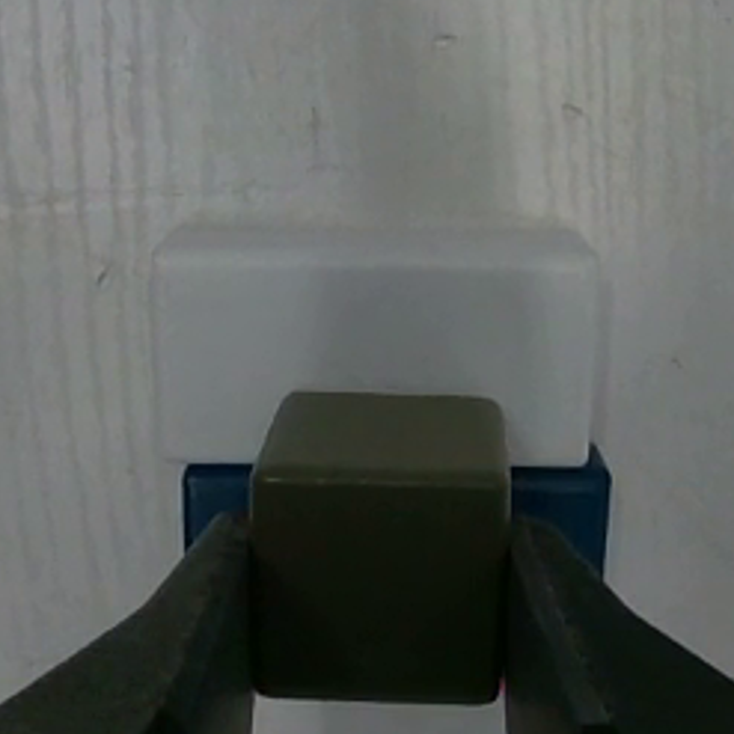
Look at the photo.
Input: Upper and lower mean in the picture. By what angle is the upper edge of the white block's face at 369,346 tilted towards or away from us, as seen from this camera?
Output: 15° towards us.
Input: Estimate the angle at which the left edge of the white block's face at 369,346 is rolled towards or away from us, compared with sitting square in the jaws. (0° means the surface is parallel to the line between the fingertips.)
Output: 1° towards us.
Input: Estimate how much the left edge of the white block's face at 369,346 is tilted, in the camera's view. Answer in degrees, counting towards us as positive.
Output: 0
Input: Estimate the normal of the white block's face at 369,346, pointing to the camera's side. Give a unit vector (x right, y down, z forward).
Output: [0.00, 0.28, -0.96]
